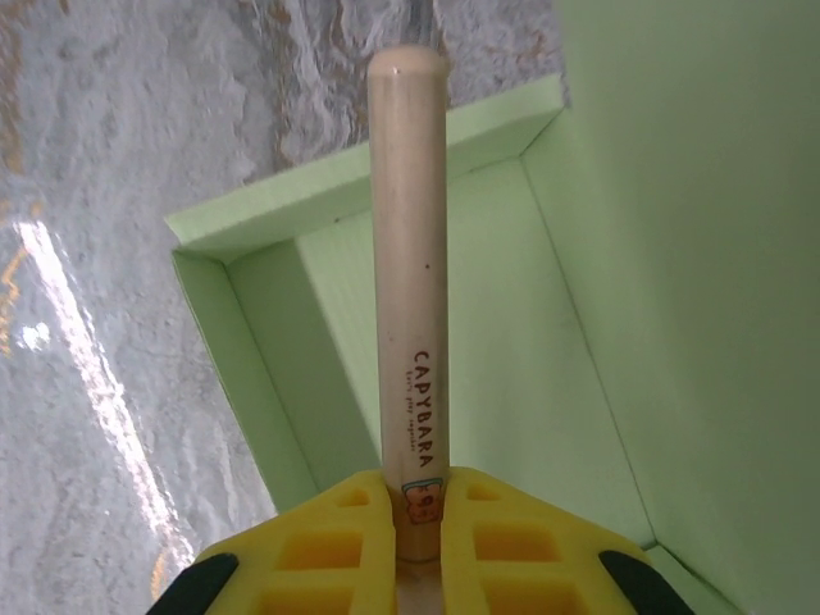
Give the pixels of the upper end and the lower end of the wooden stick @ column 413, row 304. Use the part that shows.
column 407, row 45 and column 419, row 561

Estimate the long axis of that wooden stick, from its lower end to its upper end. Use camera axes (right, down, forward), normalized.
(-0.03, -0.96, -0.27)

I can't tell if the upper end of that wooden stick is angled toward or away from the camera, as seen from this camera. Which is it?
toward

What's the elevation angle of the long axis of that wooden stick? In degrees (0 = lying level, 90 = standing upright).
12 deg

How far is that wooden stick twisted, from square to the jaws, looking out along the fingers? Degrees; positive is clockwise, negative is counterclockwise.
0

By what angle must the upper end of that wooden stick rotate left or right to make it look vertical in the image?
turn it right by 1 deg

